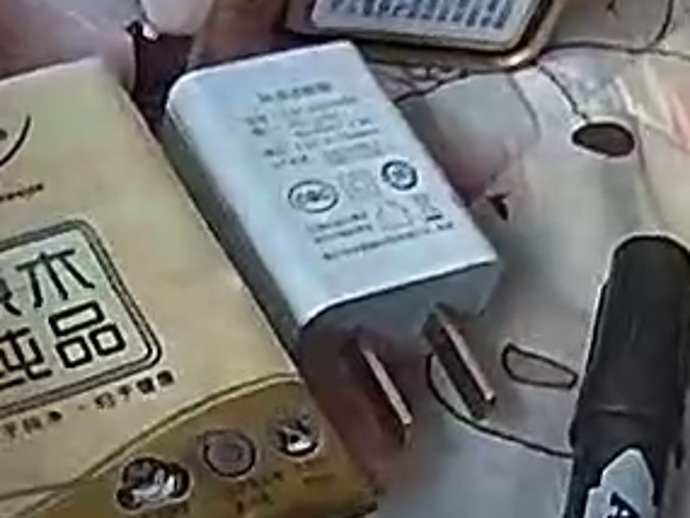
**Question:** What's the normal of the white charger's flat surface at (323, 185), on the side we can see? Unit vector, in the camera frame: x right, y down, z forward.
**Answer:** x=0.22, y=-0.59, z=-0.78

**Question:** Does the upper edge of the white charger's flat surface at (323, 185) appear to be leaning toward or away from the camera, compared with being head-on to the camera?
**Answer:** Away from the camera.

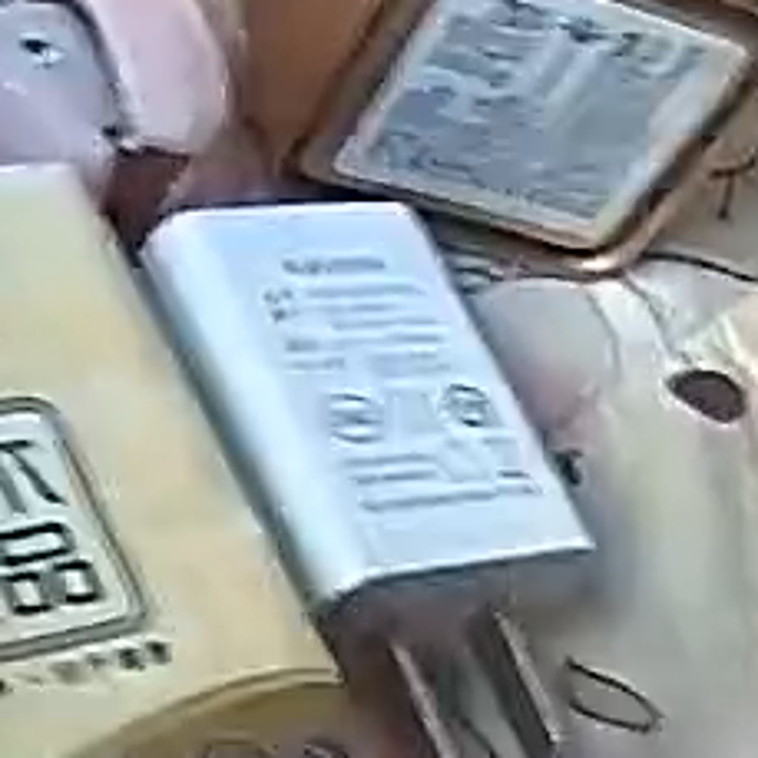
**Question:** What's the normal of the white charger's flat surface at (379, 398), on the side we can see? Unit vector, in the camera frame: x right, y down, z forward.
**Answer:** x=0.40, y=-0.58, z=-0.71

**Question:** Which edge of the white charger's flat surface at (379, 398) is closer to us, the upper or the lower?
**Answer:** The lower edge.

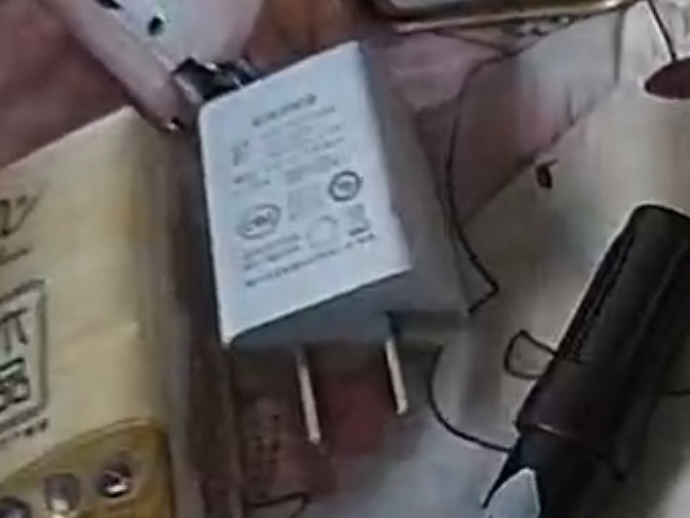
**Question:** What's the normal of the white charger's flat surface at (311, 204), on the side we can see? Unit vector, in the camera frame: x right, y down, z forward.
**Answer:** x=-0.42, y=-0.44, z=-0.79

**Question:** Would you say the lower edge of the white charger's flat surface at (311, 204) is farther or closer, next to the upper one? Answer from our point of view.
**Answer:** Closer.

